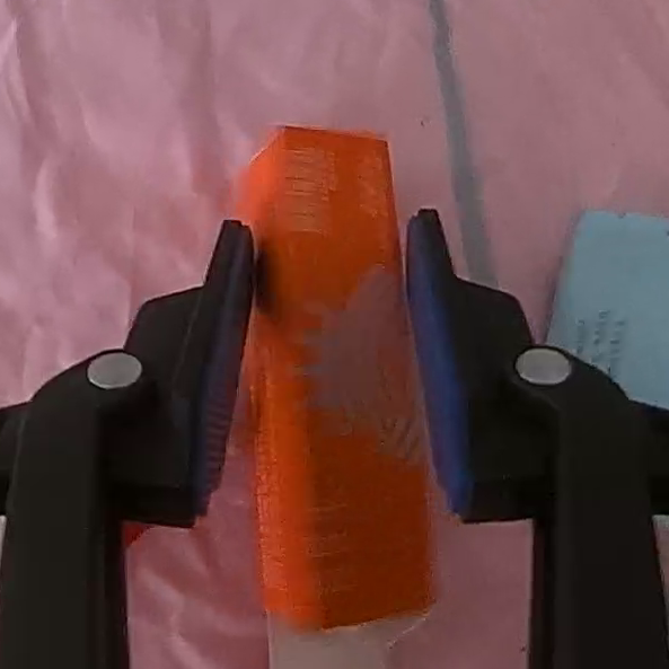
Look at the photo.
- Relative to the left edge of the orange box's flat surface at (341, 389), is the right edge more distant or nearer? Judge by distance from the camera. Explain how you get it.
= Normal (right, down, forward): x=0.21, y=-0.19, z=-0.96
Result: more distant
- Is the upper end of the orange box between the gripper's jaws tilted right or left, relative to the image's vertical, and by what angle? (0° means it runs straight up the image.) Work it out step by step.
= Ends: upper (318, 126); lower (352, 627)
Result: 4° left
